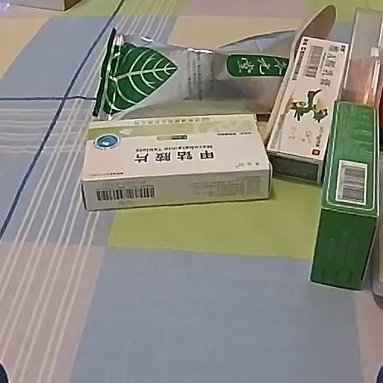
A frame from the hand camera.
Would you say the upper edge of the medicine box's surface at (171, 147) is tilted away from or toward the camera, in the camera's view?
Away.
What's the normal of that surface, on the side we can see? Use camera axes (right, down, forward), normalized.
x=-0.02, y=-0.76, z=-0.65
